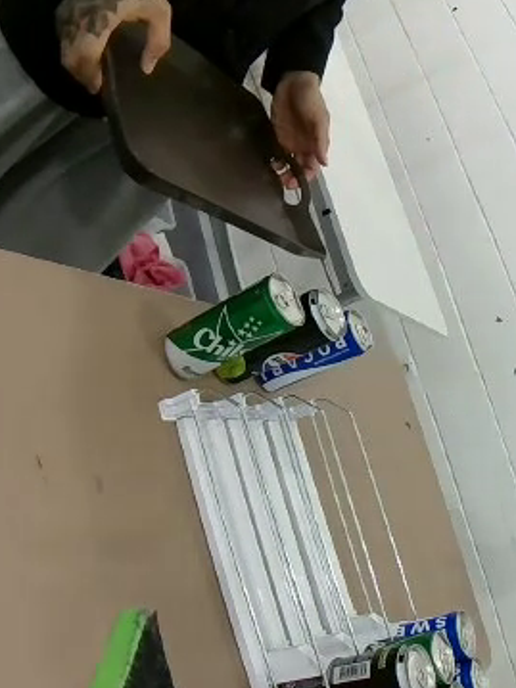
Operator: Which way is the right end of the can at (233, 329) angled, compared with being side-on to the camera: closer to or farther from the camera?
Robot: Closer
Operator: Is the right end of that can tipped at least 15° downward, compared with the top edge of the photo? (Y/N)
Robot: N
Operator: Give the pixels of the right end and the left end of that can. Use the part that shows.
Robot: (297, 295) and (170, 364)
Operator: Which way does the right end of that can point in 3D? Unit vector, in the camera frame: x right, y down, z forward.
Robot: x=0.79, y=-0.41, z=-0.46
